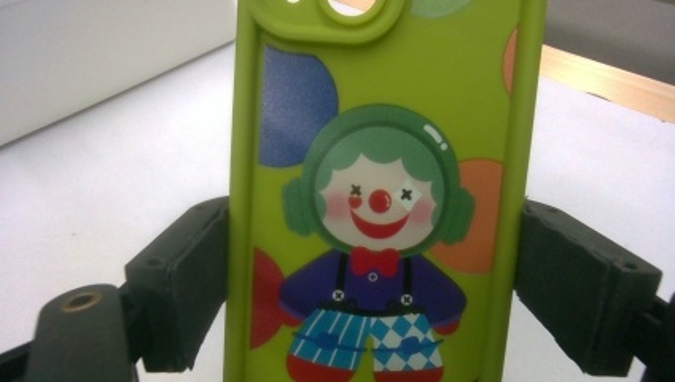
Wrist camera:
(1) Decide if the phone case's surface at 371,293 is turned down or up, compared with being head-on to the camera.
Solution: down
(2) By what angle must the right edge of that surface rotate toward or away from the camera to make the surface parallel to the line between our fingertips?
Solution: turn it 1 degree toward the camera
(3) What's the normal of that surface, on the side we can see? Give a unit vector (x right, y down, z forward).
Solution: (0.03, 0.16, -0.99)
